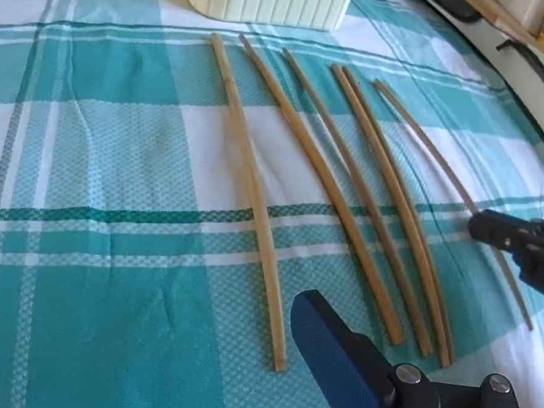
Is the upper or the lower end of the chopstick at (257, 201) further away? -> Upper.
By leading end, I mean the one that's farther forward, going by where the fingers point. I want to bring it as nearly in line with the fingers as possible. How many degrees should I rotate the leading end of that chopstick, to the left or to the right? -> Turn it 2 deg left.
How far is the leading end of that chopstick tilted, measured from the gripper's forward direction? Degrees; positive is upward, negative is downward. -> 37
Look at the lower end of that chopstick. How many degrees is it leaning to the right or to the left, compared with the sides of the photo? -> 12 deg right.
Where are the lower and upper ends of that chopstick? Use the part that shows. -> (283, 371) and (214, 32)
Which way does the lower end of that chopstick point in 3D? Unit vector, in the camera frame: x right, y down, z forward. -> (0.19, 0.82, -0.54)
